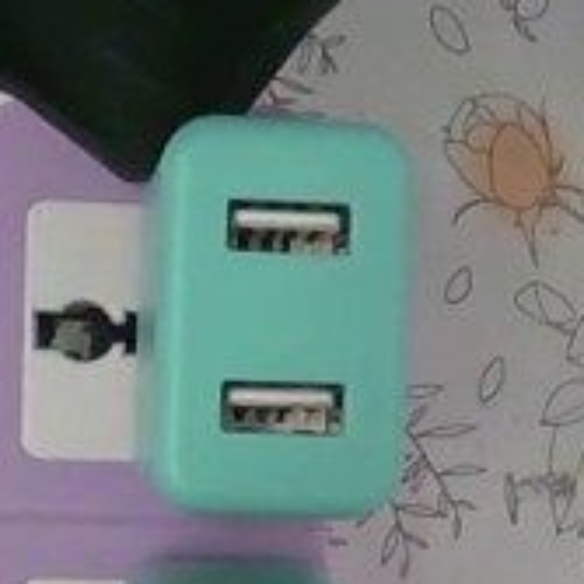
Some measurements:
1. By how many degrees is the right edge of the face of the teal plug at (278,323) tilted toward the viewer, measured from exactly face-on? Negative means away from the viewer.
-7
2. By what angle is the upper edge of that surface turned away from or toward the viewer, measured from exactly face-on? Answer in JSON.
{"direction": "away", "degrees": 3}
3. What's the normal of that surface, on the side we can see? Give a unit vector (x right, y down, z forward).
[0.13, -0.08, -0.99]
